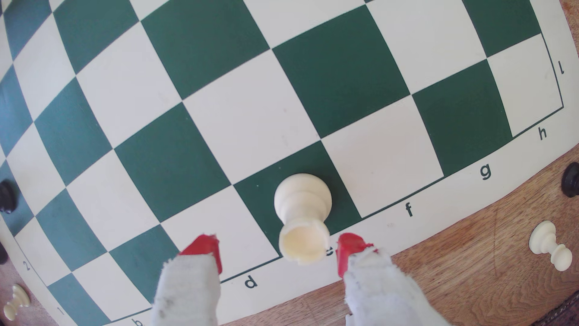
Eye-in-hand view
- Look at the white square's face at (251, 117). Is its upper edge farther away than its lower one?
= Nope.
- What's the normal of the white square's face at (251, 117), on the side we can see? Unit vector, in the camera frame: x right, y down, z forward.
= (-0.01, 0.32, -0.95)
